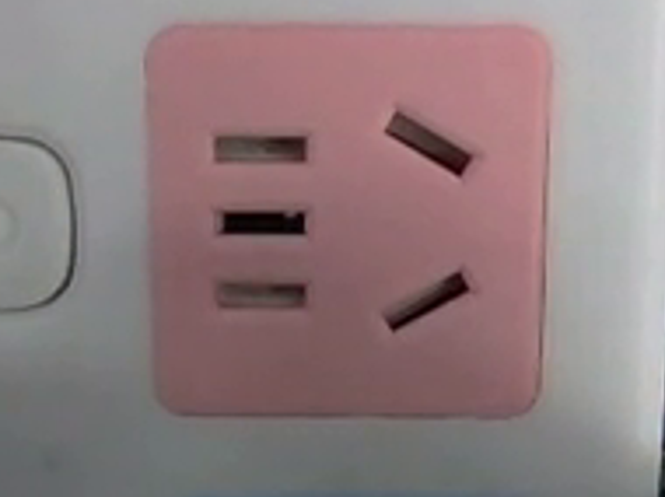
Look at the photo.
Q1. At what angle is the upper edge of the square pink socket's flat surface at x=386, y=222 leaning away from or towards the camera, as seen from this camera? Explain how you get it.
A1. Normal (right, down, forward): x=0.00, y=0.17, z=-0.99
Result: Towards by 8 deg

